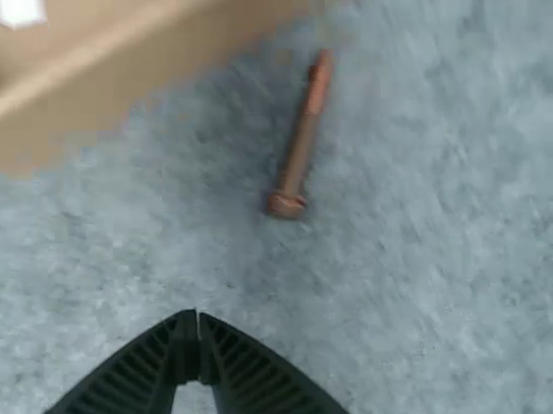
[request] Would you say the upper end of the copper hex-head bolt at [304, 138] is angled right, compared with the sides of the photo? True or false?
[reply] true
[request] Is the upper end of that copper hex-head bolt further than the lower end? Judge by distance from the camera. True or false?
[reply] true
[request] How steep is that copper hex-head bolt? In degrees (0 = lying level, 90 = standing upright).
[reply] 7 degrees
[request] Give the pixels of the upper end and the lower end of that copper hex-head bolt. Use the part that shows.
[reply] [328, 49] and [282, 217]
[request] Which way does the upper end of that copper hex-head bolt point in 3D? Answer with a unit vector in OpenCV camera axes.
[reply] (0.26, -0.94, 0.22)
